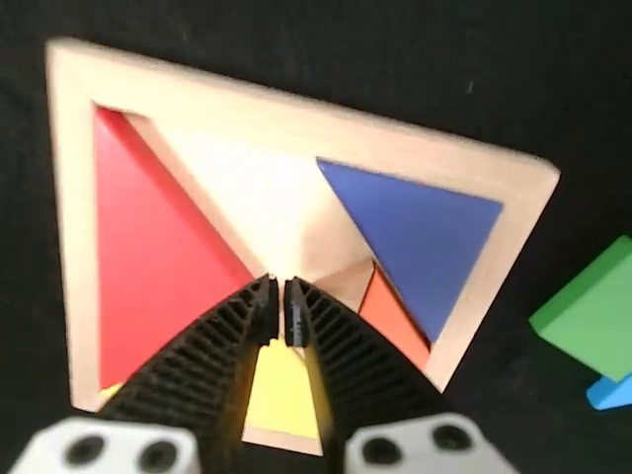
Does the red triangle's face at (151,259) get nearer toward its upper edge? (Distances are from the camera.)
Yes.
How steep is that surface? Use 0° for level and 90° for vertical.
1°.
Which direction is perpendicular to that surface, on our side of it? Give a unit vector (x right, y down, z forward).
[-0.05, 0.47, -0.88]
